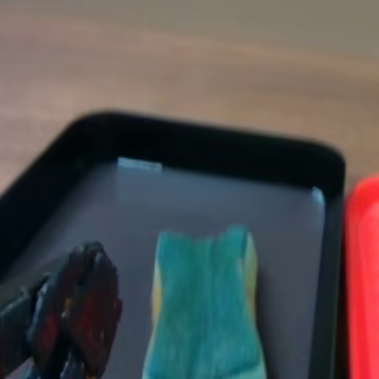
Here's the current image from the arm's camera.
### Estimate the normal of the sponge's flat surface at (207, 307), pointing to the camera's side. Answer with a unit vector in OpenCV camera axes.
[-0.02, -0.79, -0.61]

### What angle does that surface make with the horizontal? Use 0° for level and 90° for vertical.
2°

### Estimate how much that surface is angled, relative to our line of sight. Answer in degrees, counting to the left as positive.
2

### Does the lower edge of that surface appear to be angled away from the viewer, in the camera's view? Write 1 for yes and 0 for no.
0

